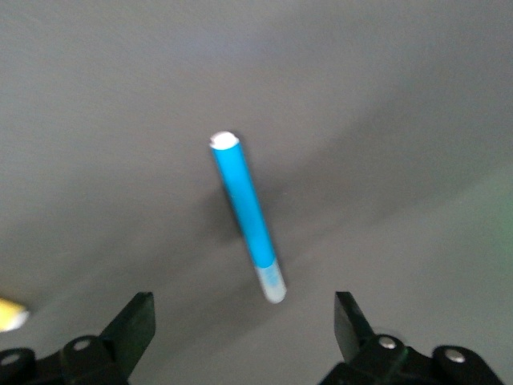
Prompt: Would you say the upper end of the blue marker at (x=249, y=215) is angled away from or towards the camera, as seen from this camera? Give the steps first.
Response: Ends: upper (x=221, y=131); lower (x=278, y=302)
Axis, lower to upper (right, down, forward): [-0.25, -0.83, -0.50]
Result: Towards the camera

